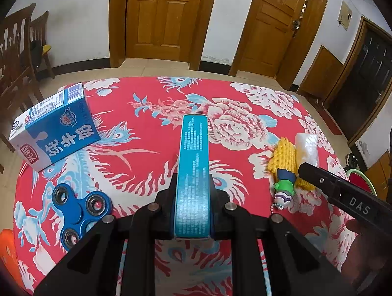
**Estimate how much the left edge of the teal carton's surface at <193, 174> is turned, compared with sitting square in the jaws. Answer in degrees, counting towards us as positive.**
1

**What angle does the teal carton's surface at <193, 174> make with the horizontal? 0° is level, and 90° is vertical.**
9°.

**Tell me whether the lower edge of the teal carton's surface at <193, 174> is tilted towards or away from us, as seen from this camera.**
Towards.

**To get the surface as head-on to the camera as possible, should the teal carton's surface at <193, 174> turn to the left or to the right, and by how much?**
Turn it 2° left.

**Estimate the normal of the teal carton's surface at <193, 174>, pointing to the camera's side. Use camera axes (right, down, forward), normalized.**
[0.04, -0.54, -0.84]

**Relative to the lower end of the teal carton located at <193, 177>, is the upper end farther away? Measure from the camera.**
Yes.

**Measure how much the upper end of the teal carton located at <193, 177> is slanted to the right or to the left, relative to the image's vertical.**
2° right.

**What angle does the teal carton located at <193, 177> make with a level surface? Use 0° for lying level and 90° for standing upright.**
4°.

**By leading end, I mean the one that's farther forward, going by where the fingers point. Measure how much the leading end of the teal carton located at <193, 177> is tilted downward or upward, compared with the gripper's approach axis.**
39° up.

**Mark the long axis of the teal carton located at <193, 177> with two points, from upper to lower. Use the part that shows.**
<196, 114> and <190, 238>

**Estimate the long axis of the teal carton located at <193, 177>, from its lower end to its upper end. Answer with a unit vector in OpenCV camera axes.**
[0.03, -0.84, 0.54]

